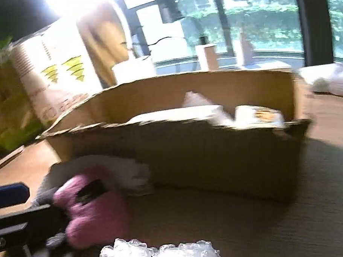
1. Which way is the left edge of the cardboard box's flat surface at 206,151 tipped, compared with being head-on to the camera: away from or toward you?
away from me
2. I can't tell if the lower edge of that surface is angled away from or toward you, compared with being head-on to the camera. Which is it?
away from me
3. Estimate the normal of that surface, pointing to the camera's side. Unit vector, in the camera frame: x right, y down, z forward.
(-0.37, 0.56, -0.74)
